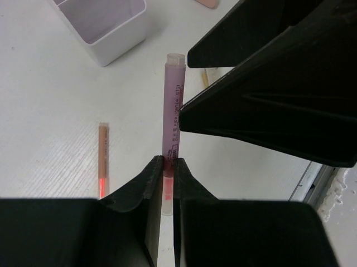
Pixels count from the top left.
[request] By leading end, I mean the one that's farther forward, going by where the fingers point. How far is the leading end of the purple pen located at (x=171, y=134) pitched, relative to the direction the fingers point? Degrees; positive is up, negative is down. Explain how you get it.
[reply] Ends: upper (x=175, y=53); lower (x=166, y=214)
Axis, lower to upper (right, down, forward): (0.07, -0.88, -0.47)
Fingers: (0.00, -0.76, 0.65)
Result: 69
